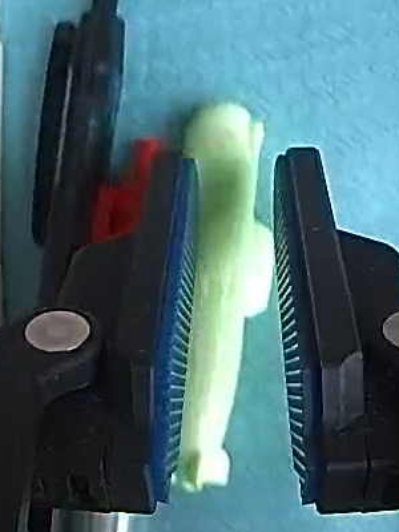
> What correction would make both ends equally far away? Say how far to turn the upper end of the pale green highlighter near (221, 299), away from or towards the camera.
turn it 5 degrees towards the camera
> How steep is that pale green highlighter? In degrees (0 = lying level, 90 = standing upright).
4 degrees
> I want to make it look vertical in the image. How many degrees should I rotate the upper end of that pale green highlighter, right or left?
turn it 6 degrees left
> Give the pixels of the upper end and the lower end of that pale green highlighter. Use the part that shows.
(243, 102) and (199, 494)
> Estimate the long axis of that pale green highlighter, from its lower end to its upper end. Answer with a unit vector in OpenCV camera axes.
[0.12, -0.99, 0.12]
